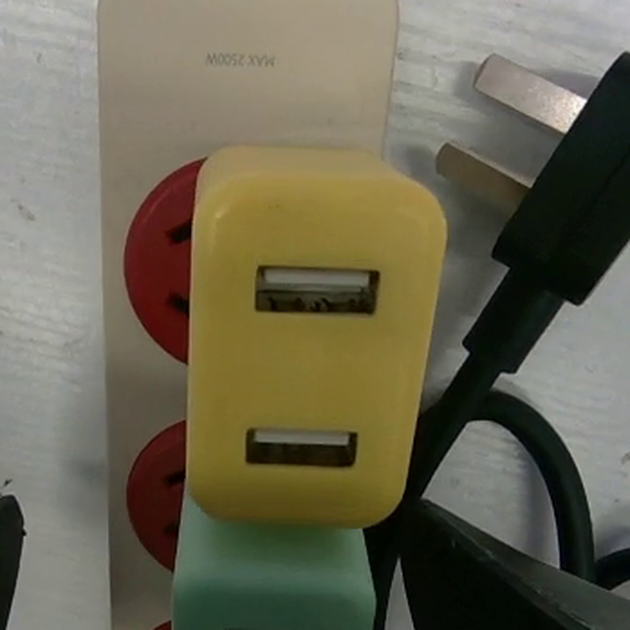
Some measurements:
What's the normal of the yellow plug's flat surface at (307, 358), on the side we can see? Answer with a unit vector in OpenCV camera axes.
[0.07, 0.29, -0.95]

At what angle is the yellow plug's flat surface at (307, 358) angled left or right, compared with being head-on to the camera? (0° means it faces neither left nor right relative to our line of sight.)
right by 4°

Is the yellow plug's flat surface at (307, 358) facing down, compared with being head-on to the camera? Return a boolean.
true

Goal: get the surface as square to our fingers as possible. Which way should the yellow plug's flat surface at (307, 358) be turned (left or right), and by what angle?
turn it right by 3°

